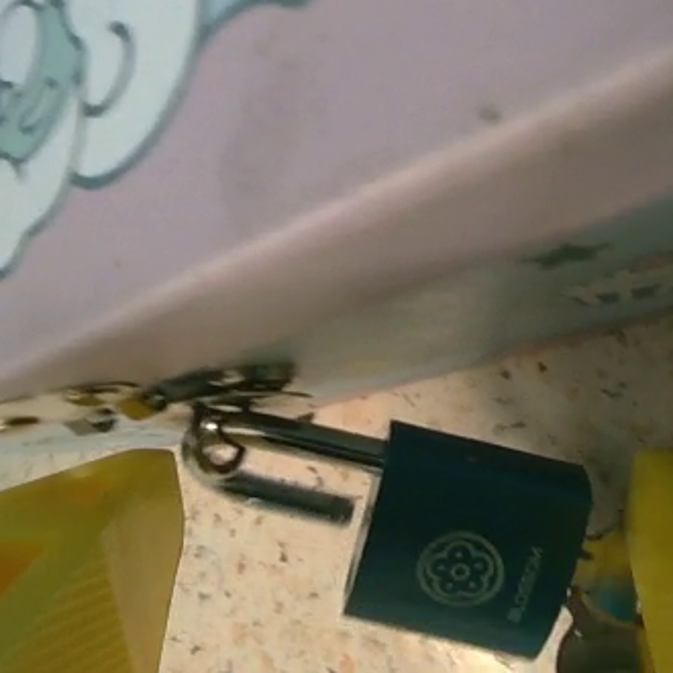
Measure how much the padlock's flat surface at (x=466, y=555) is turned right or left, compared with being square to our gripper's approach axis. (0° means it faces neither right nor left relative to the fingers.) 2 deg left.
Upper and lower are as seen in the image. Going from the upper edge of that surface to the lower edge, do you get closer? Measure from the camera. No.
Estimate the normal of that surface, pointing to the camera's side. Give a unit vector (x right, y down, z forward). (-0.11, 0.23, -0.97)
